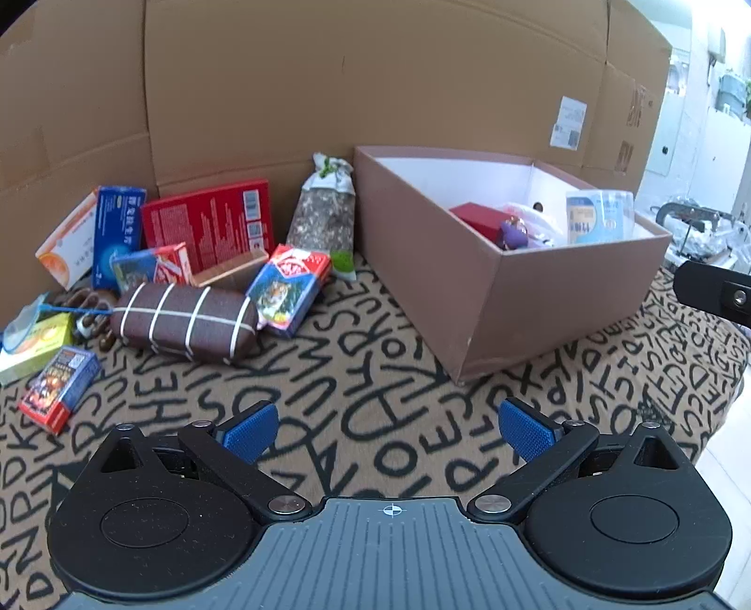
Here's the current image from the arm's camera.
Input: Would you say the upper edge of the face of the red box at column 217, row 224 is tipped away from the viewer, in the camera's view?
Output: no
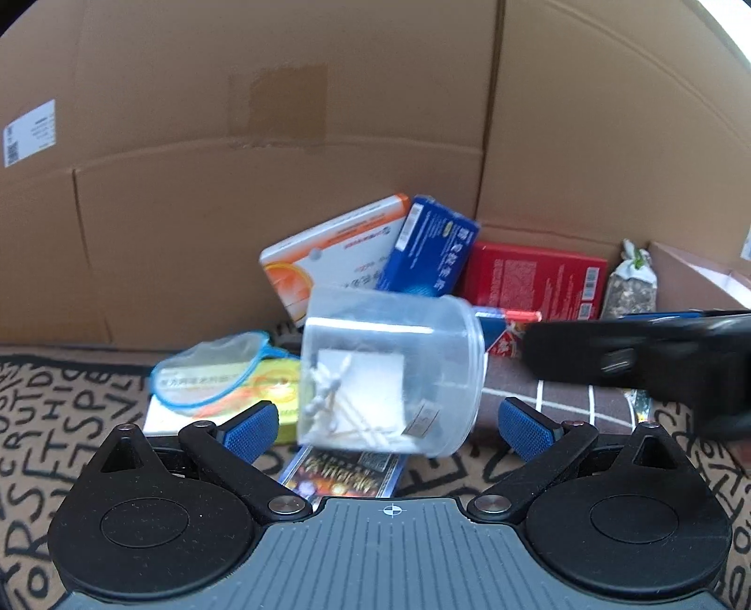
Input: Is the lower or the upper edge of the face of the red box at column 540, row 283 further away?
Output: lower
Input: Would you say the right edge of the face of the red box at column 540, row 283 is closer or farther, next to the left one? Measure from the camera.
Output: farther
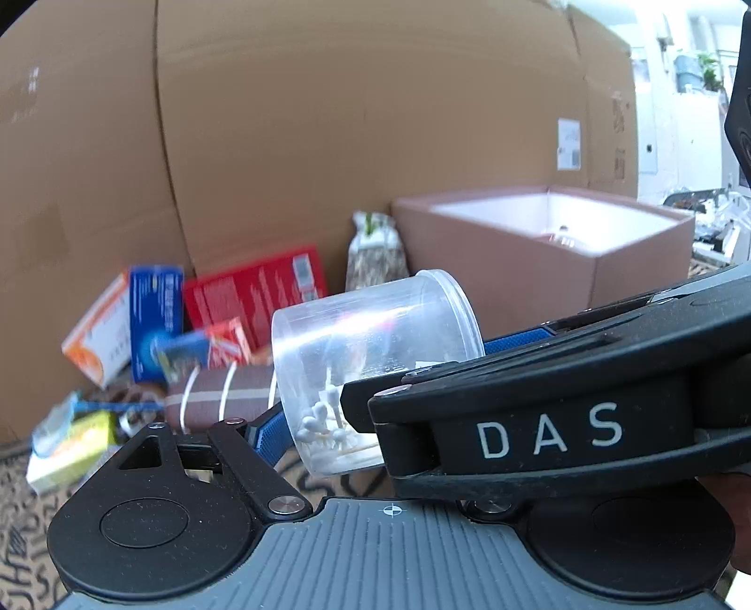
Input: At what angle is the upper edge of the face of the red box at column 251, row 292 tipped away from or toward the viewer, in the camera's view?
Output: toward by 4 deg
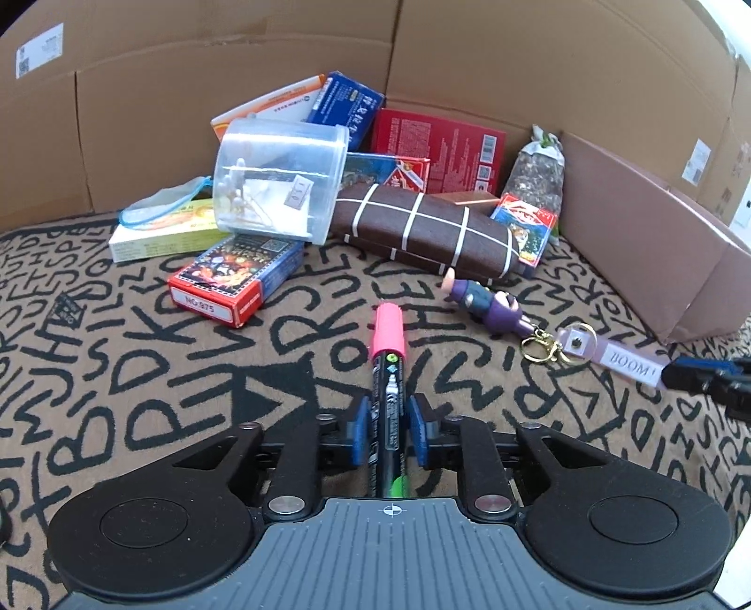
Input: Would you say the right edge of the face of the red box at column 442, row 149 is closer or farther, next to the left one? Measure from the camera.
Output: farther
